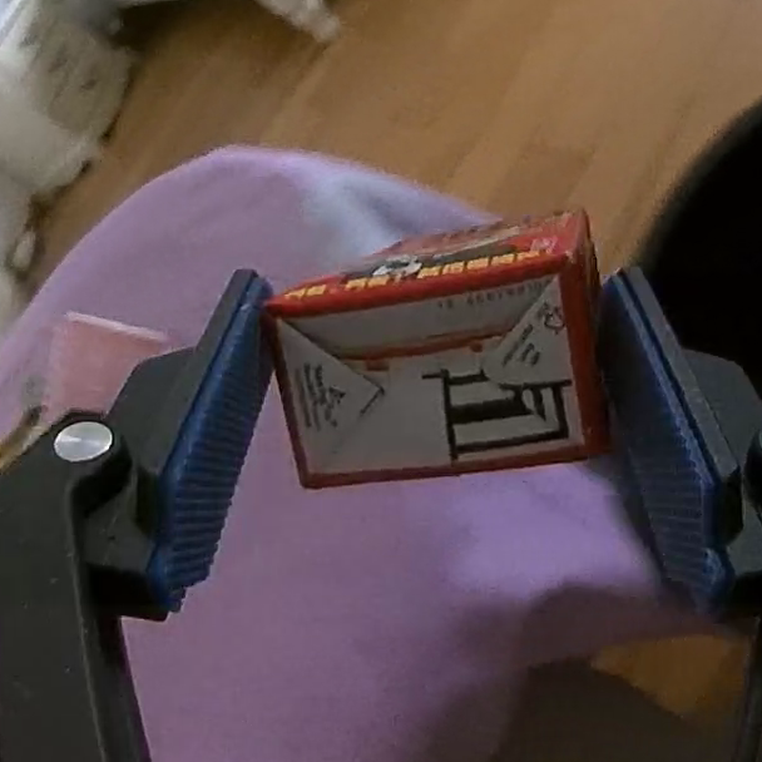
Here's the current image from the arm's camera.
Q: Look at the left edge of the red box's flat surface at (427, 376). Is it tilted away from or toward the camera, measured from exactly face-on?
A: Away from the camera
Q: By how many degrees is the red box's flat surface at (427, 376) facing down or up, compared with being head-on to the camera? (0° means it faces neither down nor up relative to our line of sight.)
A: Down by 21°
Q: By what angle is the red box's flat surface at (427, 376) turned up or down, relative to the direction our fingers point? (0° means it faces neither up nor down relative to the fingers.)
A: Up by 13°
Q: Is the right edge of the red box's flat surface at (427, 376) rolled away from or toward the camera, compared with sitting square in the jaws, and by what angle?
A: Toward the camera by 13°
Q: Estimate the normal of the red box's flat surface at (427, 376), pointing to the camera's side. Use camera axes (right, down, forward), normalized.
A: [-0.29, 0.35, -0.89]
